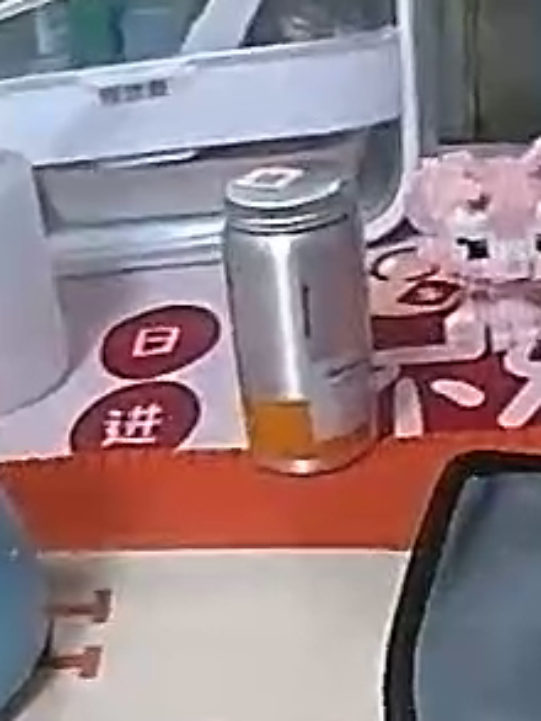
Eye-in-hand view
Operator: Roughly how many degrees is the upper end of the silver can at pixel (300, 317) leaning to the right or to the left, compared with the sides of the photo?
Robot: 6° left
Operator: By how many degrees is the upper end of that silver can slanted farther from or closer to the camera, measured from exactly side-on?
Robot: 23° closer
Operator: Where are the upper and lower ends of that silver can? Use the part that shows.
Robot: (284, 163) and (319, 472)
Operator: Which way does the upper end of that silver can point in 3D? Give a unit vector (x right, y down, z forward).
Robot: [-0.13, -0.90, -0.41]
